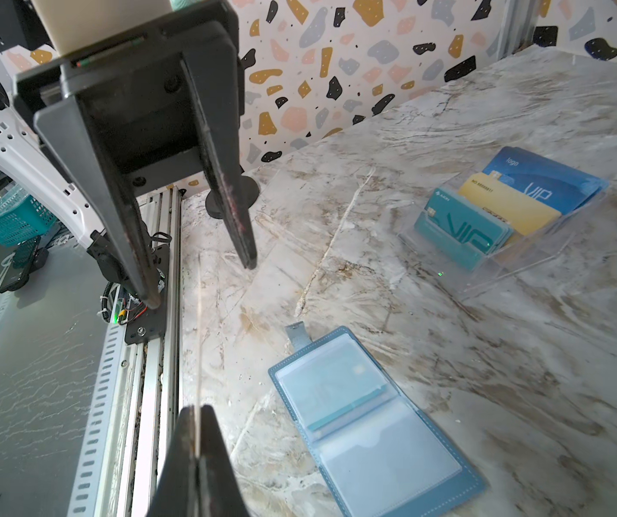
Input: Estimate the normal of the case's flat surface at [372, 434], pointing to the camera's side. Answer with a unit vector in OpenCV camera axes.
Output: (-0.15, -0.66, -0.74)
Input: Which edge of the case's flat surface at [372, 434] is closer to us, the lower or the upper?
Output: the lower edge
